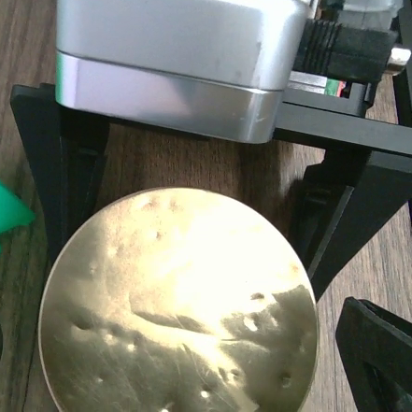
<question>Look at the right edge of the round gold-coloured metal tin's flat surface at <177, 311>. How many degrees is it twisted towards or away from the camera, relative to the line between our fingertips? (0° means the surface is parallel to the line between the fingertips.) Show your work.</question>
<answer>Normal (right, down, forward): [0.10, -0.24, -0.97]
Line between the fingertips: [1.00, -0.01, 0.10]
Result: 0°</answer>
